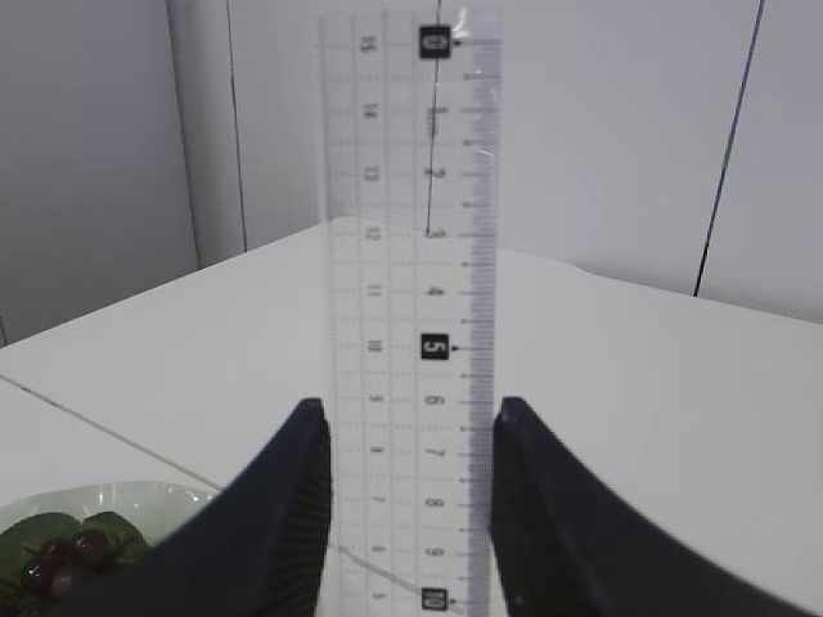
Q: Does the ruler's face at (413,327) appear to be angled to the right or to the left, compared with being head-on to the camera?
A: To the left
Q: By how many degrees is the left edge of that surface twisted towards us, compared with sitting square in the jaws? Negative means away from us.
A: -10
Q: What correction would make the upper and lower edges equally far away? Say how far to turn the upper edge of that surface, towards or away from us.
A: Turn it 15° away from us
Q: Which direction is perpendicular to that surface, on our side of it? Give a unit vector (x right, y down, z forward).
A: [-0.15, 0.23, -0.96]
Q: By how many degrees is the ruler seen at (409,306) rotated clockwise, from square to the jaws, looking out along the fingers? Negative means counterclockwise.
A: 0
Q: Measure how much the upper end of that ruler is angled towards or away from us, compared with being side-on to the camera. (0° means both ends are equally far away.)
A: 16° towards us
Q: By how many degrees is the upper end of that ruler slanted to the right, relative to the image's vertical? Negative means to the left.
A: 0
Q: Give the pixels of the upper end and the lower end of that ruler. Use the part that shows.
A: (407,9) and (410,616)
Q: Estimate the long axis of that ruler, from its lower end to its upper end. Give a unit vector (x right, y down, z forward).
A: [0.00, -0.97, -0.23]
